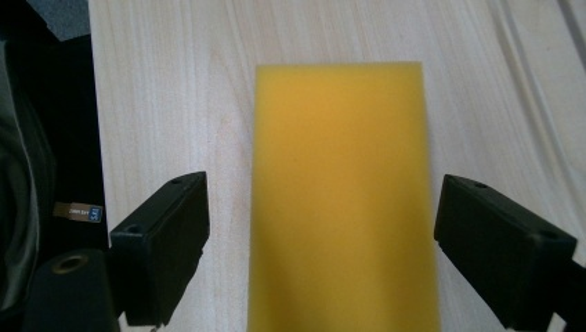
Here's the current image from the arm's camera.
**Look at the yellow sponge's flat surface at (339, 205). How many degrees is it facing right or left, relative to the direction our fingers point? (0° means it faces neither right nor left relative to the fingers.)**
left by 6°

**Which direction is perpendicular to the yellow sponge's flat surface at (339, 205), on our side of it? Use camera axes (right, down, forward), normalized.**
(-0.08, -0.16, -0.98)

